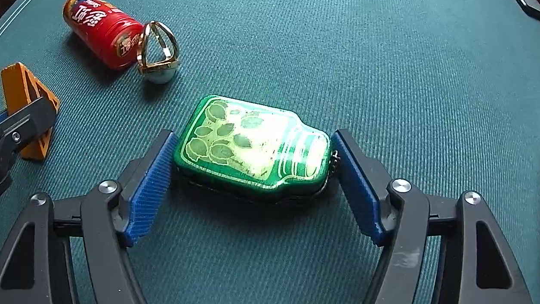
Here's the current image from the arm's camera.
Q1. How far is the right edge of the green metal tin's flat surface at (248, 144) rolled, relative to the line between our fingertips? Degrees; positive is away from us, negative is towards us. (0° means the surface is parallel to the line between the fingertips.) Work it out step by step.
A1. Normal (right, down, forward): [-0.02, -0.33, -0.94]
Line between the fingertips: [1.00, -0.01, 0.05]
Result: -4

